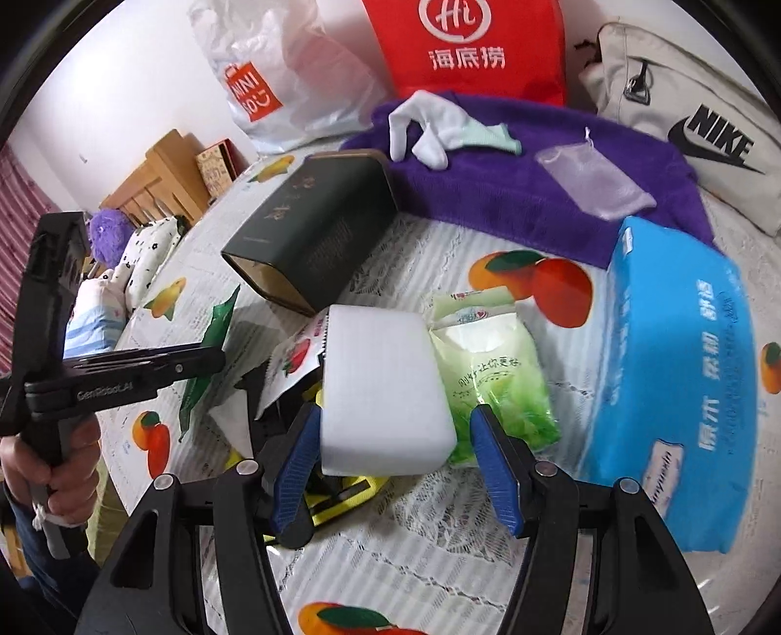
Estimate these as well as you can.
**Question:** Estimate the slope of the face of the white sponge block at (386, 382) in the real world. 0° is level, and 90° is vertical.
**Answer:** 25 deg

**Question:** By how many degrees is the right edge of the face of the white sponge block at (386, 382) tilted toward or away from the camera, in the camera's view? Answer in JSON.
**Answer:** {"direction": "away", "degrees": 8}

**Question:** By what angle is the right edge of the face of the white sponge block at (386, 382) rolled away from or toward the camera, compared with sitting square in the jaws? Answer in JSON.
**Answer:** {"direction": "away", "degrees": 8}

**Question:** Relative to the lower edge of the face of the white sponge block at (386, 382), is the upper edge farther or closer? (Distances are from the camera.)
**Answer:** farther

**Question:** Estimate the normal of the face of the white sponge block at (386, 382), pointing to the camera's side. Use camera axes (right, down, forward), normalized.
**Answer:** x=0.13, y=-0.70, z=-0.71

